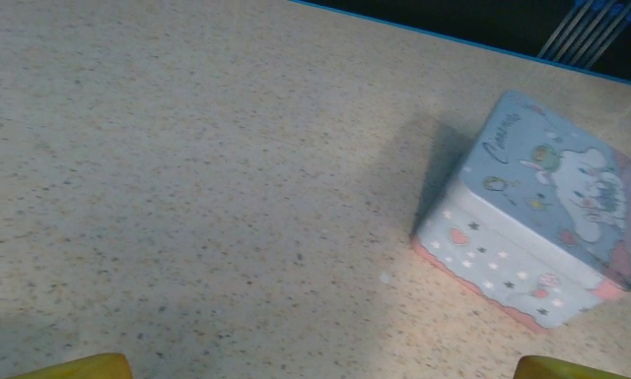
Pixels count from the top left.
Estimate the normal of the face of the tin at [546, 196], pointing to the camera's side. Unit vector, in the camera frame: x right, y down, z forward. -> [0.27, -0.65, -0.70]
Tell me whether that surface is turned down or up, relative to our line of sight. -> up
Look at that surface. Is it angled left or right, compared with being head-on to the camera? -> right
